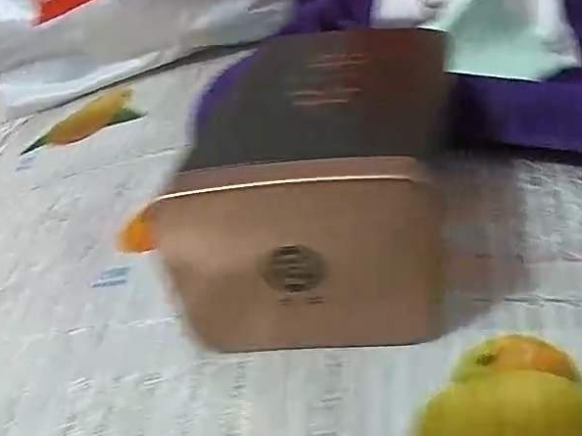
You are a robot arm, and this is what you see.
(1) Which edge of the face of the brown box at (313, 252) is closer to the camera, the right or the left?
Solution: right
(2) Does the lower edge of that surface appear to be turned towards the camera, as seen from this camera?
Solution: nope
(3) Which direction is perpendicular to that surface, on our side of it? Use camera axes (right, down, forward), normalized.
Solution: [-0.16, 0.56, -0.82]
